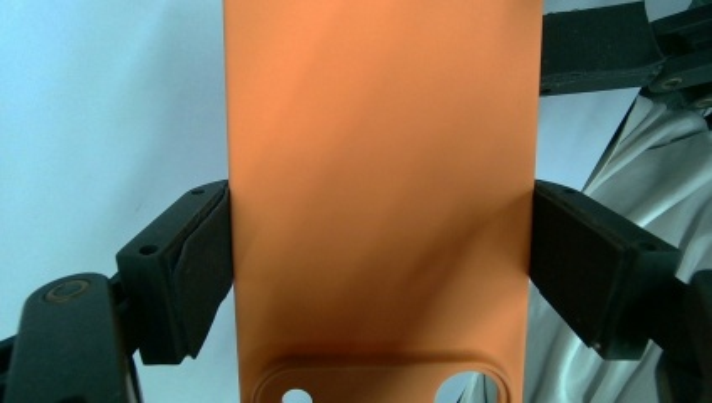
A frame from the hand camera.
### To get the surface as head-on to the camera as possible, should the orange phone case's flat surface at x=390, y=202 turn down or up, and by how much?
Turn it up by 7 degrees

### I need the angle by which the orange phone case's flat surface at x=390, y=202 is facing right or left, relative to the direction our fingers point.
Right by 1 degree

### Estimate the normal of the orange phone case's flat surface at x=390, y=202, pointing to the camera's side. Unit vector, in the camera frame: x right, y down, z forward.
x=0.02, y=0.12, z=-0.99

